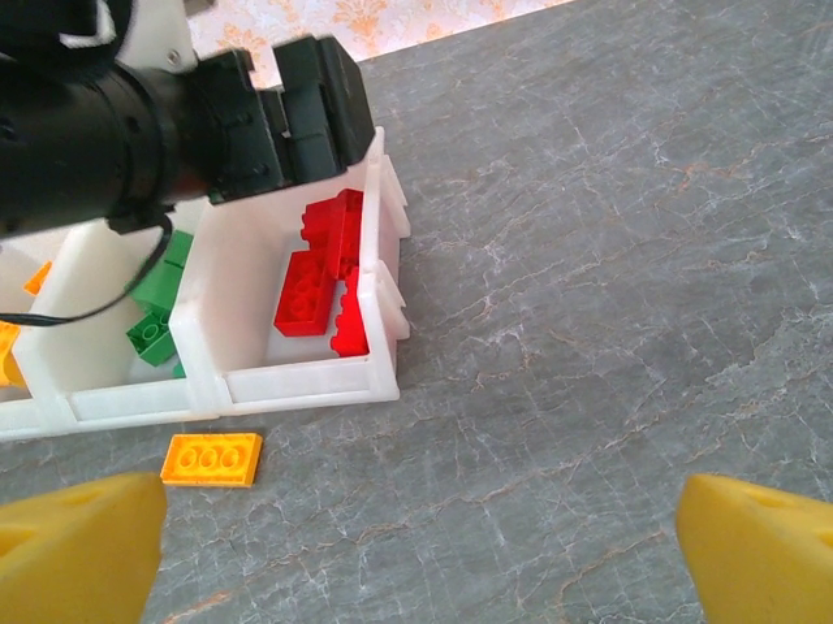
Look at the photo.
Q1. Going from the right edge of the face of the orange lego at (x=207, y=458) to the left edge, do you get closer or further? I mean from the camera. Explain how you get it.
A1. Normal (right, down, forward): [-0.24, -0.47, -0.85]
Result: further

